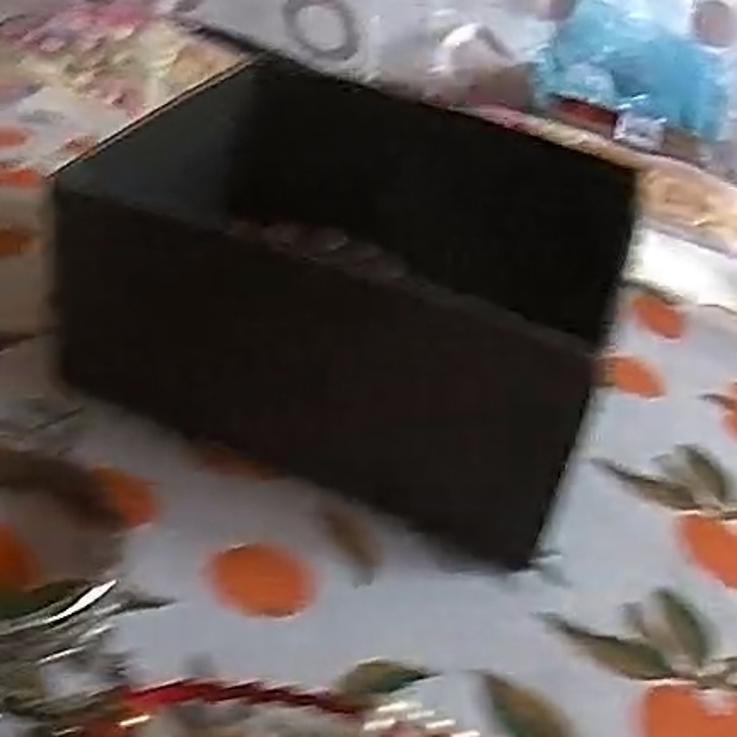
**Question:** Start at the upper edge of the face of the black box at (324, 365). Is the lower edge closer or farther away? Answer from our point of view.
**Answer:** Farther away

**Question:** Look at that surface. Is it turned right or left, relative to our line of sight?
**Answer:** Left

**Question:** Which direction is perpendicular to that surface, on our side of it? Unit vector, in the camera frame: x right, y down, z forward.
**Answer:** (-0.31, 0.46, -0.83)

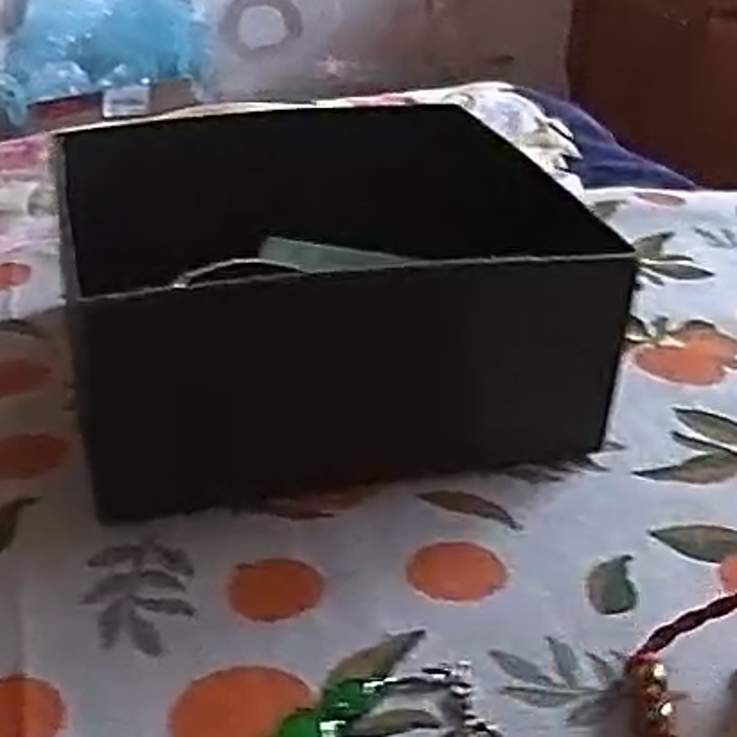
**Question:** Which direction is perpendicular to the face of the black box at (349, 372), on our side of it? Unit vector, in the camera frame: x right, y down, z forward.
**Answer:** (0.28, 0.48, -0.83)

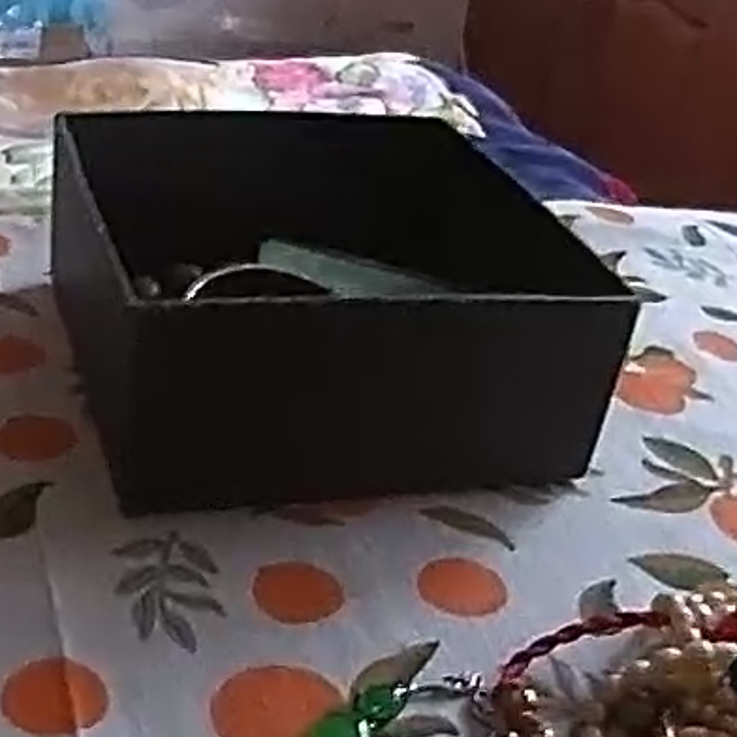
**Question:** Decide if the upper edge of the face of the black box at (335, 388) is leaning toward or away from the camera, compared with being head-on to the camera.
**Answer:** Toward

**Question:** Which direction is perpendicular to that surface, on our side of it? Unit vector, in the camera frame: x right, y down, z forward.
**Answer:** (0.34, 0.53, -0.78)

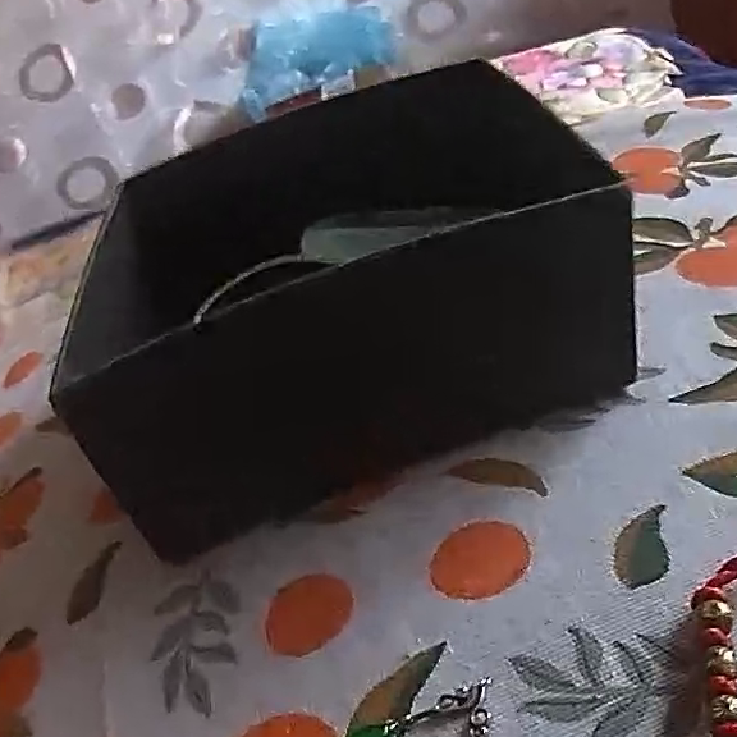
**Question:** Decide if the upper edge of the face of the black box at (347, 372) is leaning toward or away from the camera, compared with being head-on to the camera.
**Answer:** Toward

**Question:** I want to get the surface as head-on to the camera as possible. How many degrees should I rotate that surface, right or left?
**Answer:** Turn it 11 degrees left

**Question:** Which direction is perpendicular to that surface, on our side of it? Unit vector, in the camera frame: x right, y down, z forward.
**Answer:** (0.18, 0.55, -0.82)

